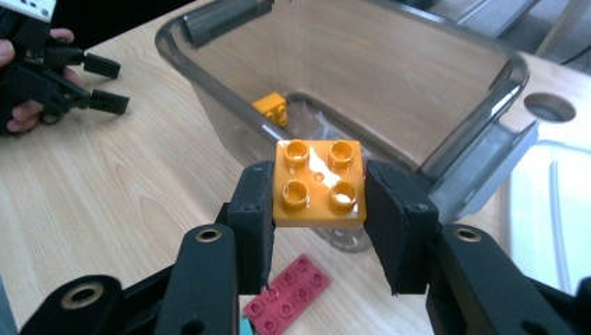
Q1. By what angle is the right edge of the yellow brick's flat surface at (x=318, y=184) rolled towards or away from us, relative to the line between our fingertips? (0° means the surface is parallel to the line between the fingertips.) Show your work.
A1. Normal (right, down, forward): (-0.01, -0.51, -0.86)
Line between the fingertips: (1.00, 0.01, 0.01)
Result: 1 degree towards

